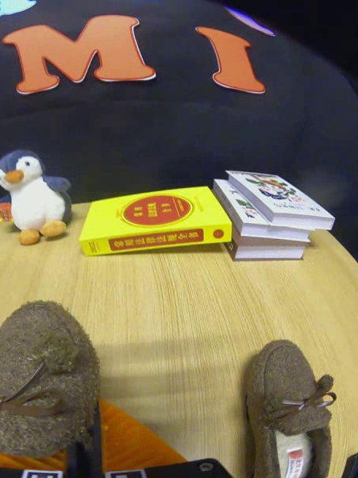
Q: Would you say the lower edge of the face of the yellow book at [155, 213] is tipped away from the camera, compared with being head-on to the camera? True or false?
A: False
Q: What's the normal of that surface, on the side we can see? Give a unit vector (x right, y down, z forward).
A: (-0.07, -0.81, -0.58)
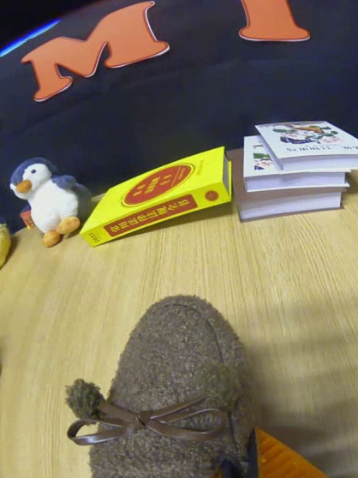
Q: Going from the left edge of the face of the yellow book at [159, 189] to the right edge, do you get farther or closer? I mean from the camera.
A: Closer
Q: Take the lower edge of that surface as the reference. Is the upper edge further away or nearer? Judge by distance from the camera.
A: Further away
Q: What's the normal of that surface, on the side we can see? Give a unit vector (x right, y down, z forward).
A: (-0.45, -0.70, -0.55)
